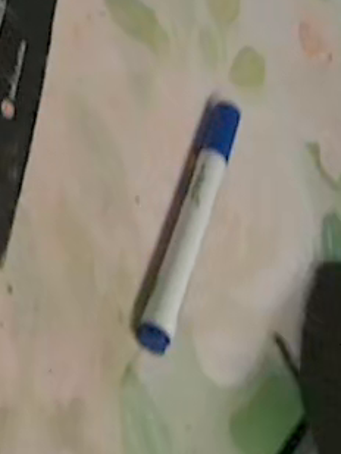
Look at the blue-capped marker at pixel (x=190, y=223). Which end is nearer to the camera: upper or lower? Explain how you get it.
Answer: Ends: upper (x=229, y=102); lower (x=148, y=351)
Axis, lower to upper (right, down, forward): x=0.32, y=-0.75, z=0.58
Result: The lower end
